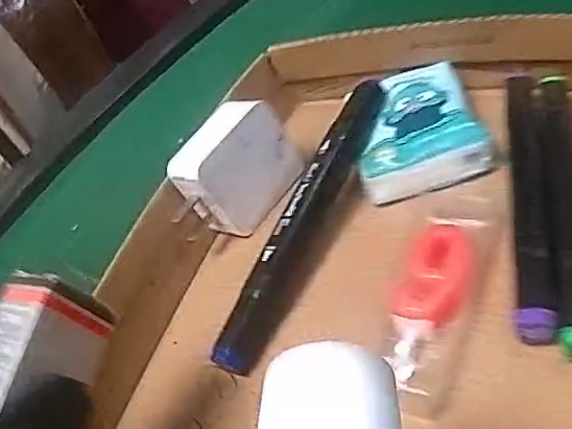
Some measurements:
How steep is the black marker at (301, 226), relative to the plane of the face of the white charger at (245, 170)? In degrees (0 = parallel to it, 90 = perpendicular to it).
8 deg
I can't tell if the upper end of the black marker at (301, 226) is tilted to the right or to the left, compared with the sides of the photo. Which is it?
To the right
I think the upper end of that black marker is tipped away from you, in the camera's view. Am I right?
Yes
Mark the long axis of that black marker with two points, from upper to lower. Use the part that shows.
(377, 81) and (228, 373)
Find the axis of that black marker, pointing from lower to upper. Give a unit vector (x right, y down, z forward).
x=0.41, y=-0.80, z=0.43
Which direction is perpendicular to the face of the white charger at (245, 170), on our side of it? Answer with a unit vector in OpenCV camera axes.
x=0.66, y=0.11, z=-0.74
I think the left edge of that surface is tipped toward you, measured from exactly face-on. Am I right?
Yes
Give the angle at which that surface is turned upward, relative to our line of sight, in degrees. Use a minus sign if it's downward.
-4
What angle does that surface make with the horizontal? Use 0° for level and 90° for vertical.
82 deg
